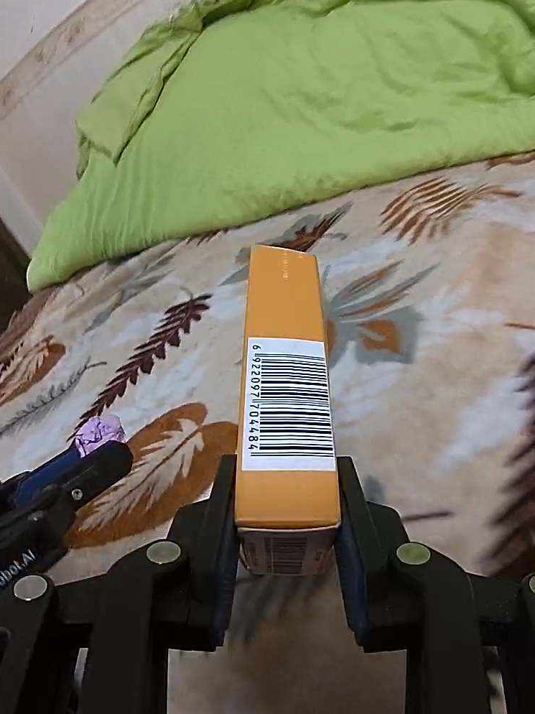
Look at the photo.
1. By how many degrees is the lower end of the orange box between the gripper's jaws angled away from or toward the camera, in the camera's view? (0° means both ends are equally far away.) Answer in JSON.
{"direction": "toward", "degrees": 34}
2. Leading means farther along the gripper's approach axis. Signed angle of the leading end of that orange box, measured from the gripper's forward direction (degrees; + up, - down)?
39
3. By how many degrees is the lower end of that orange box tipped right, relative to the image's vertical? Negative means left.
0
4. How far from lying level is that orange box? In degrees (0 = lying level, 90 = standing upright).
14°
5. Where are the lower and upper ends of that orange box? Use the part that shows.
(286, 574) and (288, 246)
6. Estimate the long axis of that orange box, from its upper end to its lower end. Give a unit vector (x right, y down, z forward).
(-0.03, 0.81, -0.59)
